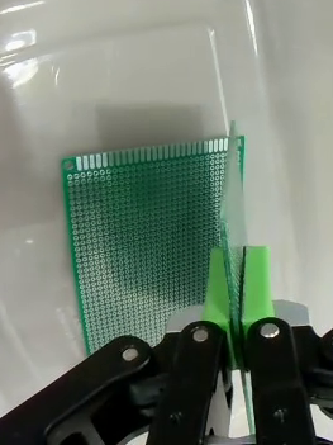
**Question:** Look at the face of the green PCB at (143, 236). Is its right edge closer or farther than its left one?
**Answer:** farther

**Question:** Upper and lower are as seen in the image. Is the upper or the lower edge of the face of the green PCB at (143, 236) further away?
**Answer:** lower

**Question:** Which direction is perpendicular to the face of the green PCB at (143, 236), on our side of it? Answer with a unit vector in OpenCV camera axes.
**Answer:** (0.38, 0.39, -0.84)

